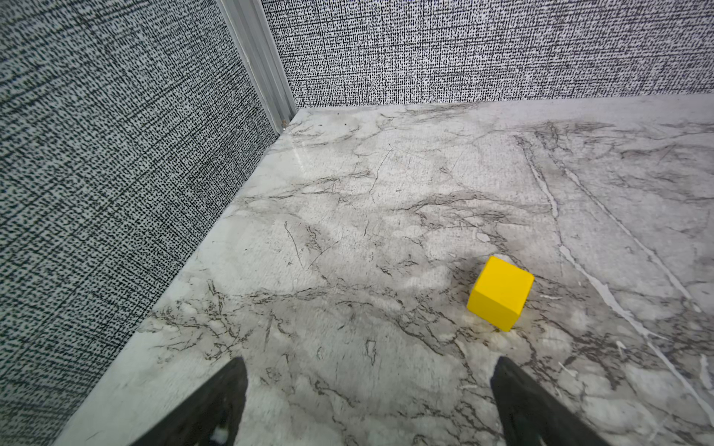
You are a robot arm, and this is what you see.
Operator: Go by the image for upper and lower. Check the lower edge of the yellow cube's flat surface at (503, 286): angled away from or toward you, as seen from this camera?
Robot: Toward
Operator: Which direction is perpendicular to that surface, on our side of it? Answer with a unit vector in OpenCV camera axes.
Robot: x=-0.22, y=-0.61, z=-0.76
